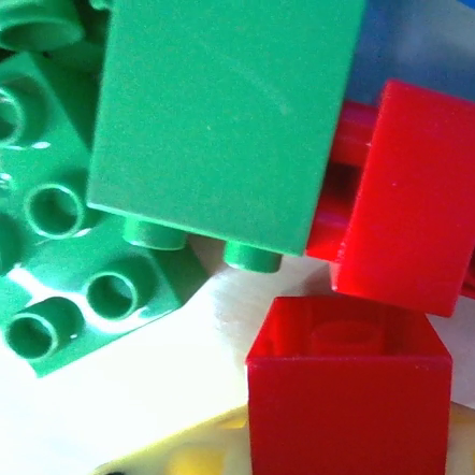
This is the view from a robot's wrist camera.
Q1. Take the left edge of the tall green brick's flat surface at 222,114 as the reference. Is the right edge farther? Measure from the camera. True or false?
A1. False

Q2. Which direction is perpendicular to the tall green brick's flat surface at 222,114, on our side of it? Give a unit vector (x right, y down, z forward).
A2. (-0.18, 0.16, -0.97)

